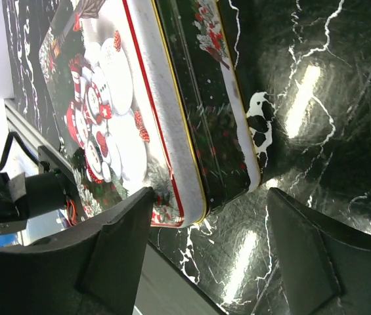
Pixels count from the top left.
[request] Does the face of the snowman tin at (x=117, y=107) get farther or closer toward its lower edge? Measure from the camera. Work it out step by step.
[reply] Normal (right, down, forward): [-0.75, 0.22, -0.63]
Result: Farther
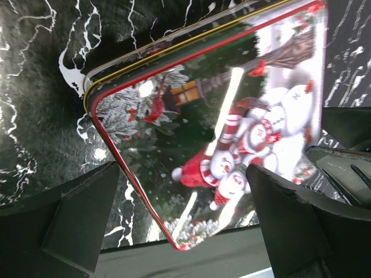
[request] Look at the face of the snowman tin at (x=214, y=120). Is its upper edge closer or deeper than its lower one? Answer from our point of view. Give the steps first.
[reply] Normal (right, down, forward): [0.41, 0.44, -0.80]
Result: Closer
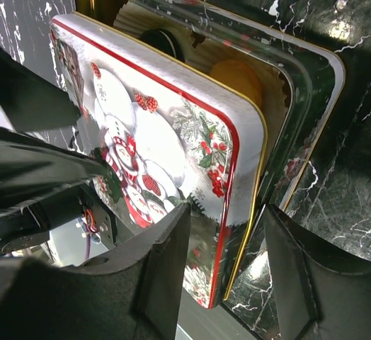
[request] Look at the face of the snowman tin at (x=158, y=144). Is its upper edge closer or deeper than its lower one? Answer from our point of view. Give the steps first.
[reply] Normal (right, down, forward): [-0.75, 0.40, -0.53]
Result: Closer
